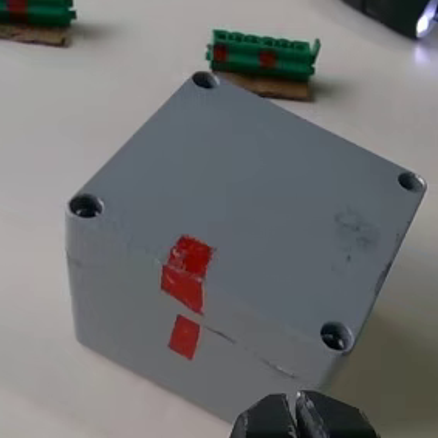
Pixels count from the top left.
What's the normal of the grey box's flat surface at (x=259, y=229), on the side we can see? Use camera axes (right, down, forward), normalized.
x=0.17, y=-0.70, z=-0.69

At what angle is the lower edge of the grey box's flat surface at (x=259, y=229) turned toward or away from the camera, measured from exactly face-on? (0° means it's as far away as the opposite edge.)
Toward by 45°

